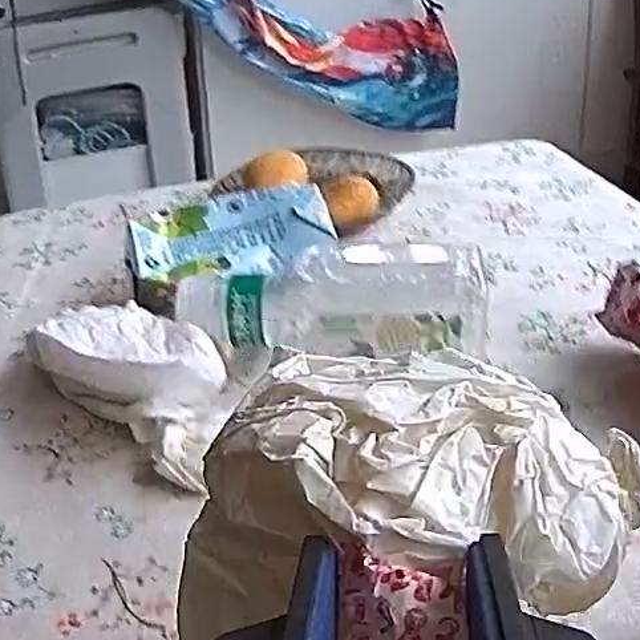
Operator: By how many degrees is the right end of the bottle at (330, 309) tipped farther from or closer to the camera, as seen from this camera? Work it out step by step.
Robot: Ends: right (486, 305); left (174, 315)
Axis, left to right (right, down, forward): [0.97, -0.03, -0.23]
Result: 13 deg closer to the camera.
